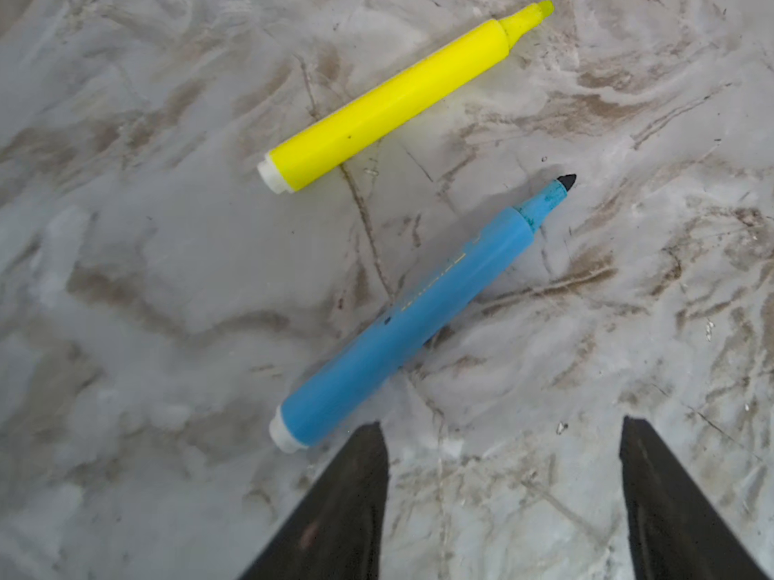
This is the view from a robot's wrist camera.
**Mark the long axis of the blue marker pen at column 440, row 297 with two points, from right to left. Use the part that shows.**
column 574, row 175 and column 276, row 445

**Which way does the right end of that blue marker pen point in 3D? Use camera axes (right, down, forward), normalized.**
x=0.78, y=-0.63, z=-0.06

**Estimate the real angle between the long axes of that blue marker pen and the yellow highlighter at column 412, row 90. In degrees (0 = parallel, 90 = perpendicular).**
5 deg

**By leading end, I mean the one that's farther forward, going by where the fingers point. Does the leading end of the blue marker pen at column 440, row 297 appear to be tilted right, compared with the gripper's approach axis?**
yes

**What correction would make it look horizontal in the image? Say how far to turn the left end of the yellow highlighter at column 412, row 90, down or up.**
turn it up by 32 deg

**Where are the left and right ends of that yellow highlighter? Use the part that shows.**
column 265, row 182 and column 552, row 3

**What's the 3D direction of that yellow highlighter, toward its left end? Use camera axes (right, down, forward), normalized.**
x=-0.82, y=0.56, z=0.07

